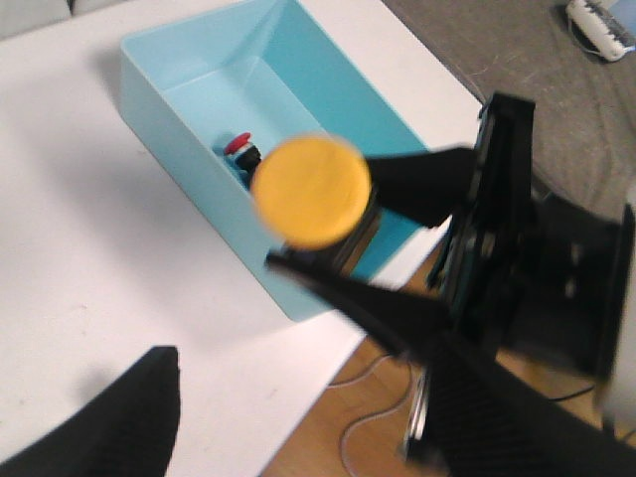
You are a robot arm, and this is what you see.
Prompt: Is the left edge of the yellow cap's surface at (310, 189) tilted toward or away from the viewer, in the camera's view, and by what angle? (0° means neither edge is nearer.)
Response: away from the viewer by 6°

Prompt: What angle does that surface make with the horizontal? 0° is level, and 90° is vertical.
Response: 37°

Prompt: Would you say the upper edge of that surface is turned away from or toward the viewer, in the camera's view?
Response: away from the viewer

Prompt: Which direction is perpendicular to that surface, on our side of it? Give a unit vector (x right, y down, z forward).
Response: [-0.09, -0.13, -0.99]

